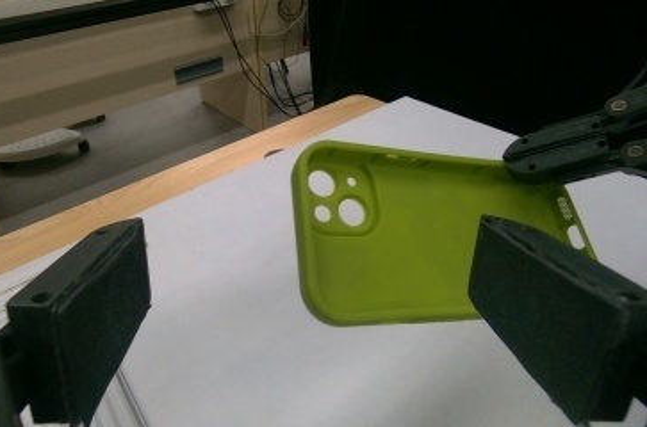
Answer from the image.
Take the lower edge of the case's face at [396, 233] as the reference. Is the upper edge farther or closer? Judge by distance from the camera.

farther

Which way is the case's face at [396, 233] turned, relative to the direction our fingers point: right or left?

right

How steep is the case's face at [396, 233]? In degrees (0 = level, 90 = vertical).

37 deg

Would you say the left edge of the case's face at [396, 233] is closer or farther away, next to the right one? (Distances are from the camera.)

closer

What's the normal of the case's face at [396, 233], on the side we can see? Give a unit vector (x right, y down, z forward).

(0.44, -0.34, -0.83)

